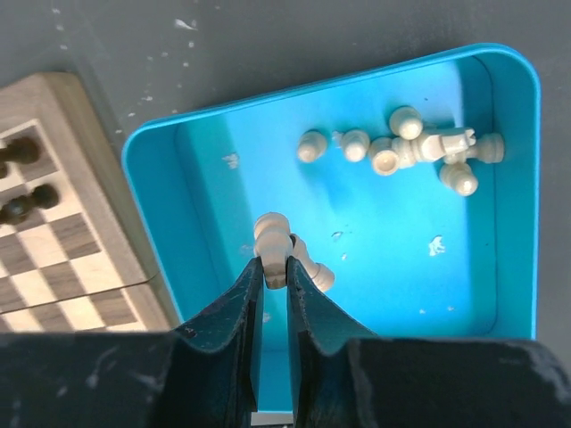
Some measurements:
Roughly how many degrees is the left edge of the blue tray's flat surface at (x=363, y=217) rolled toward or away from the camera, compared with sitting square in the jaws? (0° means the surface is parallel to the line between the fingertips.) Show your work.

Normal (right, down, forward): [-0.20, 0.36, -0.91]
Line between the fingertips: [1.00, 0.01, 0.01]
Result: away by 12 degrees

